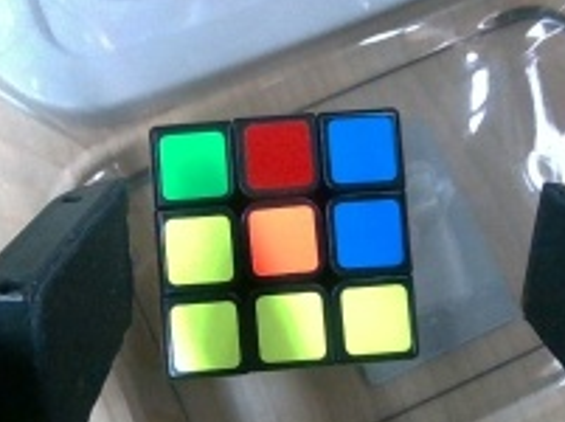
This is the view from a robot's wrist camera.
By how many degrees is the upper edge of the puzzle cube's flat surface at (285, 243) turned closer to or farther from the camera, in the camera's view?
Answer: 0°.
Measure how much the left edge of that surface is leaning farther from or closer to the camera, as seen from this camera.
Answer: 2° closer to the camera.
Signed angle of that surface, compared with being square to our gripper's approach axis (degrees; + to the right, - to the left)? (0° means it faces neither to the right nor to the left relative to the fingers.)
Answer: 0
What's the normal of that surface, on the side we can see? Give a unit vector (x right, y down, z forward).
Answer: [0.03, -0.05, -1.00]
